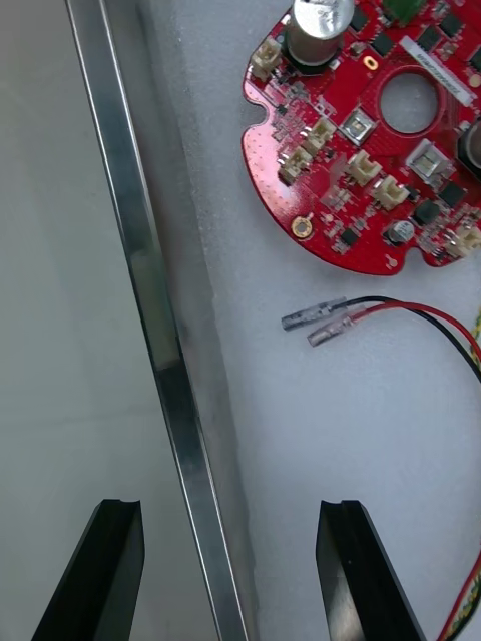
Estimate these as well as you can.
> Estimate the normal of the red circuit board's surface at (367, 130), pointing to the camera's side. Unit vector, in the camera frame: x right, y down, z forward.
[0.02, 0.12, -0.99]
